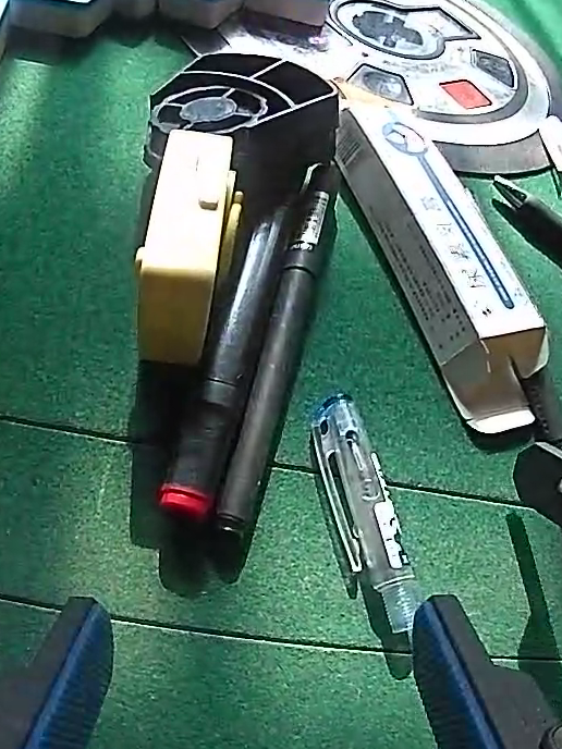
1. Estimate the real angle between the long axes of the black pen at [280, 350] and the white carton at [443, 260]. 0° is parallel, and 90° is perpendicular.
33 degrees
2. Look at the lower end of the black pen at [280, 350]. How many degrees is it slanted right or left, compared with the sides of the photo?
Left by 14 degrees
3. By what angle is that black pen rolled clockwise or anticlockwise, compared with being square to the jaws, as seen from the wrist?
Clockwise by 17 degrees
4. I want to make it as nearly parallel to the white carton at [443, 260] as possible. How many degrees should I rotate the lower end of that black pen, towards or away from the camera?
Turn it away from the camera by 9 degrees
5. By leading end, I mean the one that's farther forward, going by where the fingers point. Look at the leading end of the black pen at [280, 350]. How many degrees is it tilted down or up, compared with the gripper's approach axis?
Up by 50 degrees
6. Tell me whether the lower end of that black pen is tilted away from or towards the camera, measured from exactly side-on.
Towards
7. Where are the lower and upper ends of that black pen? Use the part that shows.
[232, 541] and [329, 160]
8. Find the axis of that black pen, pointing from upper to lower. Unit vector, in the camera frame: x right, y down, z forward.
[-0.21, 0.84, -0.49]
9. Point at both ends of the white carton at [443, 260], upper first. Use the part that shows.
[350, 100] and [525, 426]
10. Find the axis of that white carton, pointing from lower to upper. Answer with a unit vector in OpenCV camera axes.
[-0.34, -0.87, 0.36]
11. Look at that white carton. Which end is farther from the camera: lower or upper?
Upper
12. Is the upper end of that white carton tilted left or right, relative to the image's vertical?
Left
